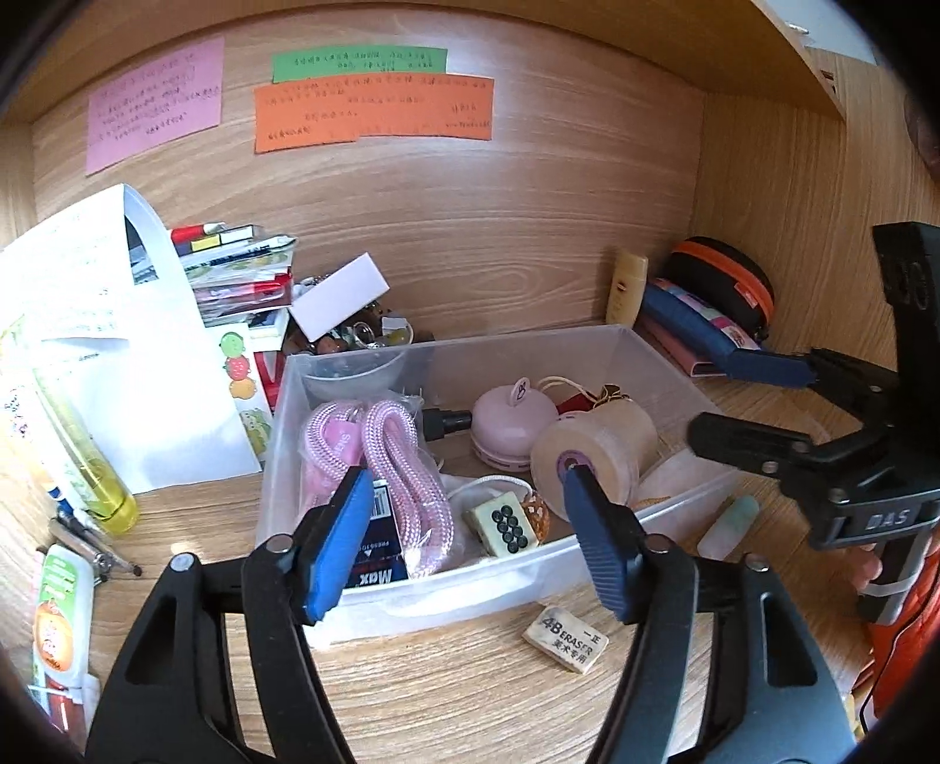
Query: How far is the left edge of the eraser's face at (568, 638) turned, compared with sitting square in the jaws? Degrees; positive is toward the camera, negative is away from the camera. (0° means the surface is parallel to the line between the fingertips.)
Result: 0
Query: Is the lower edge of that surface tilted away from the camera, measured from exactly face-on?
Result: no
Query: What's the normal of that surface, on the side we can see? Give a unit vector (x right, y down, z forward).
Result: x=0.02, y=-0.80, z=-0.60
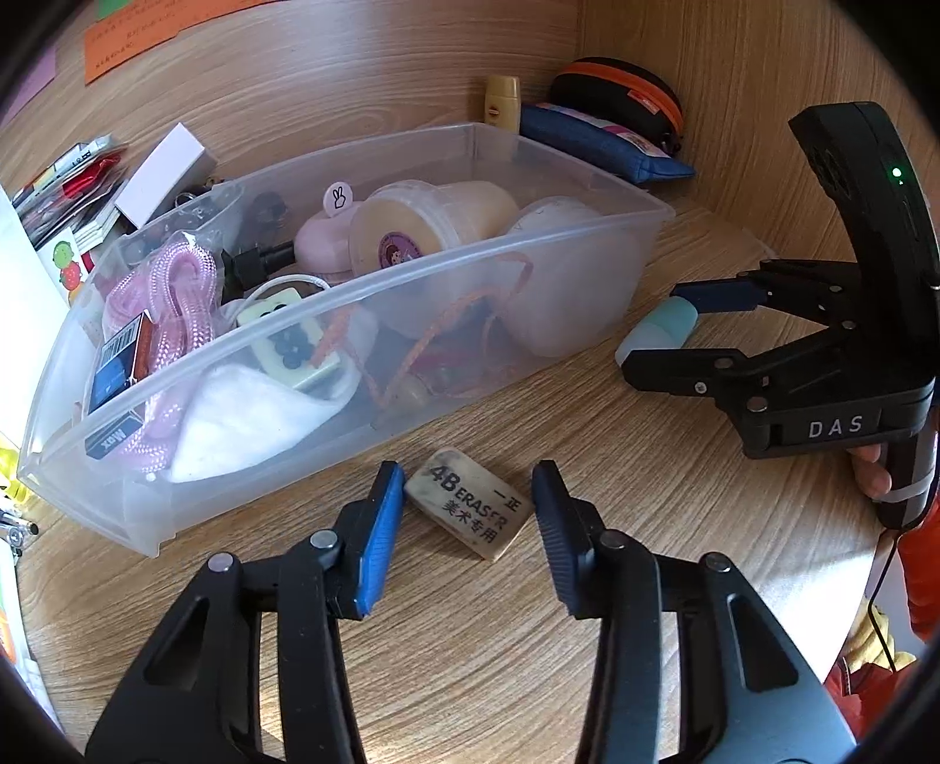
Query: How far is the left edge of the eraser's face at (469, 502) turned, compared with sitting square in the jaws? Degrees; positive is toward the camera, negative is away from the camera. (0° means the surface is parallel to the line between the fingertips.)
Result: 0
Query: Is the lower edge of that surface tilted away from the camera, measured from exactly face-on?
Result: no
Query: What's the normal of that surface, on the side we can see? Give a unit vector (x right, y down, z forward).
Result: x=0.01, y=-0.54, z=-0.84
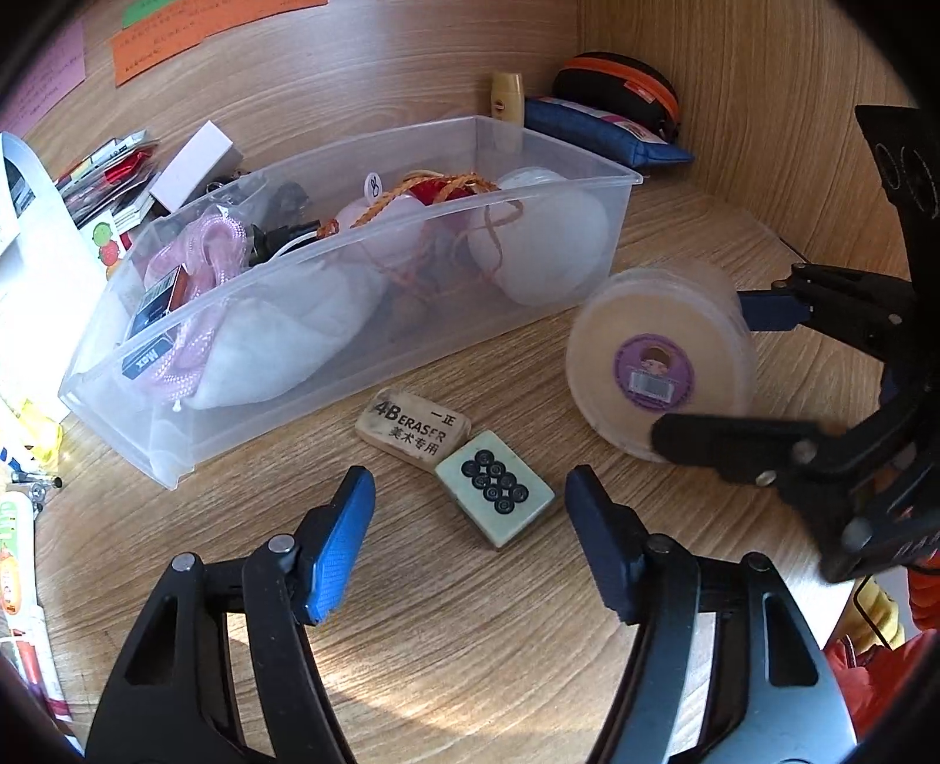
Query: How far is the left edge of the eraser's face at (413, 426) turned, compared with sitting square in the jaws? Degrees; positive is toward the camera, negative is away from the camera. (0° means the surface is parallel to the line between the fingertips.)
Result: -5
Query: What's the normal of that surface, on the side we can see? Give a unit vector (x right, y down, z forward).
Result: x=-0.07, y=-0.61, z=-0.79
